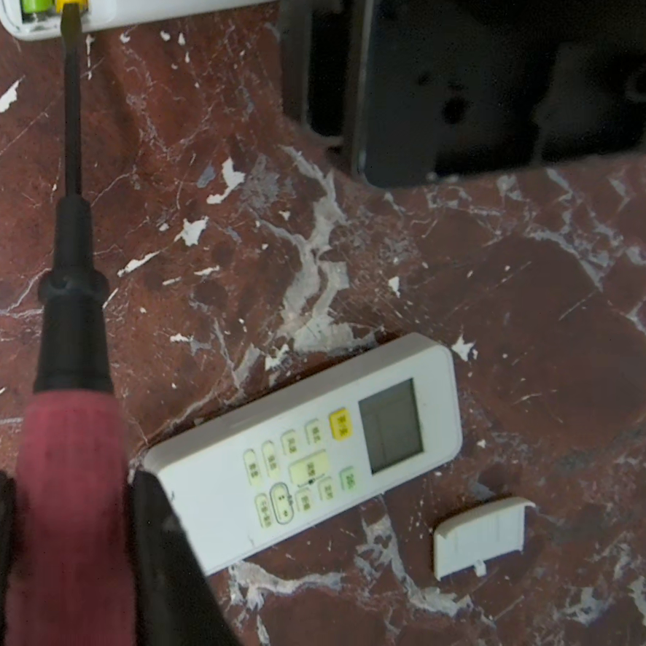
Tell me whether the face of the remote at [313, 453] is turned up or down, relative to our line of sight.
down

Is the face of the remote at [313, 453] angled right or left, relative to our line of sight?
right

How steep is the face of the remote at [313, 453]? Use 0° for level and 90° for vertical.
1°

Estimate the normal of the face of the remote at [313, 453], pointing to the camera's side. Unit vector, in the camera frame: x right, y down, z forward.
[0.57, 0.37, -0.73]

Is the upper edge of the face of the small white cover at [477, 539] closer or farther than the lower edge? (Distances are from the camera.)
closer

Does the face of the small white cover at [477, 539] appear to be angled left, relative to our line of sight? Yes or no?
no

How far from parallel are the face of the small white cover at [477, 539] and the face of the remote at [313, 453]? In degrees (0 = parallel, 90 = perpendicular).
6°

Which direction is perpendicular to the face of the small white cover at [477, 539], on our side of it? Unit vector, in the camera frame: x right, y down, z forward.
[0.55, 0.46, -0.69]

